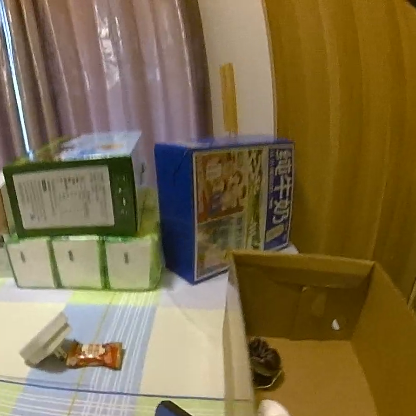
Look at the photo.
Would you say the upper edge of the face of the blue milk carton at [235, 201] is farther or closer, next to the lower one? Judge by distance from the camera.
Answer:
Closer
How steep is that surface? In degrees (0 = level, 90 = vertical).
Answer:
88°
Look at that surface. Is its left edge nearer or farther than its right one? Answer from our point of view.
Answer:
Nearer
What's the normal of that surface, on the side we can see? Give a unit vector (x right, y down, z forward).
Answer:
[0.67, 0.24, -0.70]
